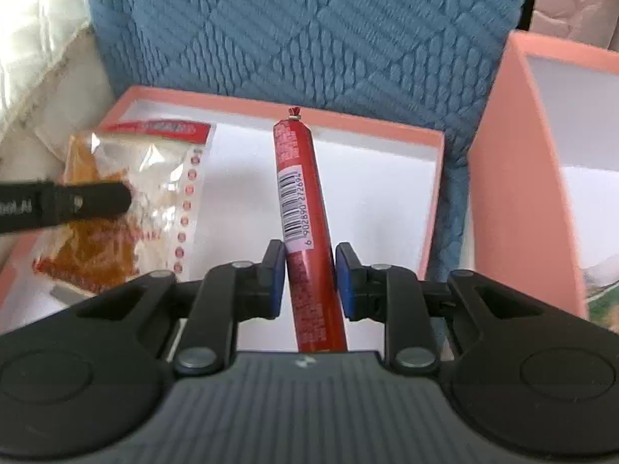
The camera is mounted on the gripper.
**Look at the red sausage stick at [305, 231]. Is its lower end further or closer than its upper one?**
Closer.

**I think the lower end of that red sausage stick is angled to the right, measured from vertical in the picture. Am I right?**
Yes.

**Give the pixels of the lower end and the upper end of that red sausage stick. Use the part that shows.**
[323, 354] and [287, 107]

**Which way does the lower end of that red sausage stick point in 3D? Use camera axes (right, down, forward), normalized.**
x=0.14, y=0.91, z=-0.40

